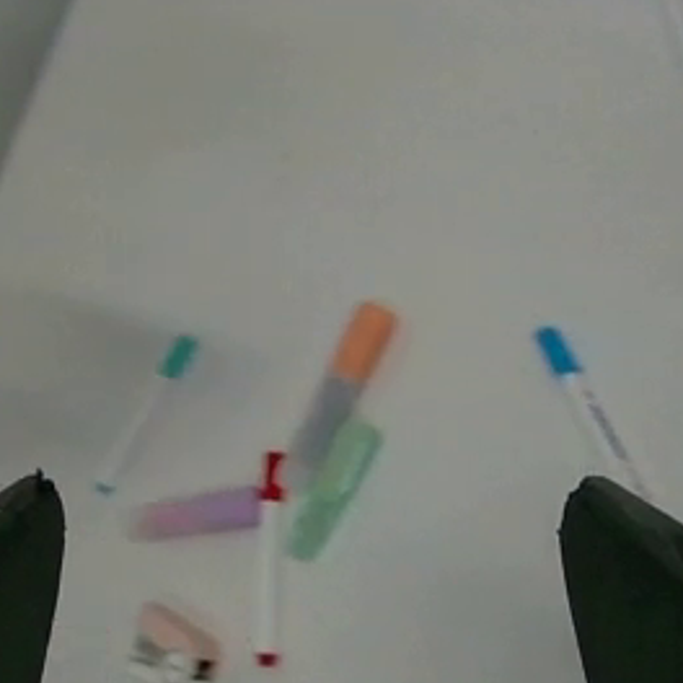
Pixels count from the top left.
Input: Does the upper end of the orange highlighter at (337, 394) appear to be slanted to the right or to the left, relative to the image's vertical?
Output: right
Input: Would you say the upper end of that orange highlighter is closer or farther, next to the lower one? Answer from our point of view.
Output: closer
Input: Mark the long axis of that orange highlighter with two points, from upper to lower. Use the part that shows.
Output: (384, 306) and (290, 483)
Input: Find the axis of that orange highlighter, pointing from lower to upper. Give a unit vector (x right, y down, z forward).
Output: x=0.46, y=-0.87, z=-0.18
